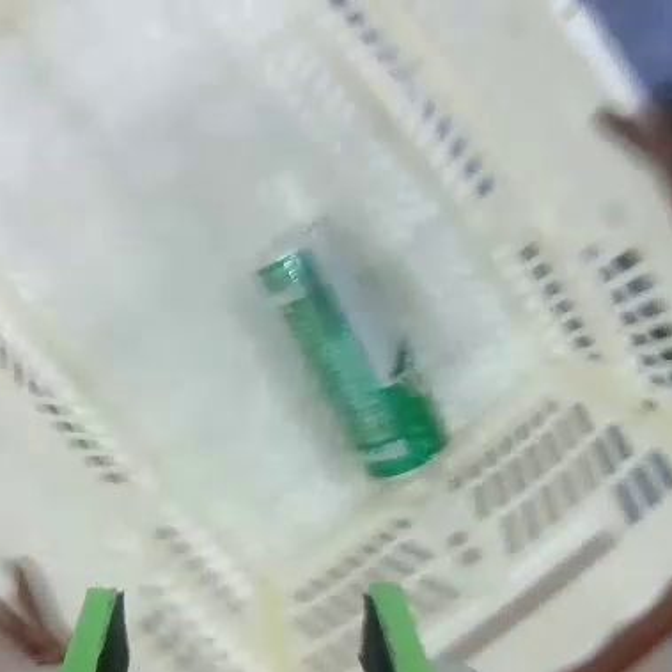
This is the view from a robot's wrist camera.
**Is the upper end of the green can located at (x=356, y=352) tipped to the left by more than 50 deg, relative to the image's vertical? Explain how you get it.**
Ends: upper (x=294, y=236); lower (x=413, y=469)
Result: nope

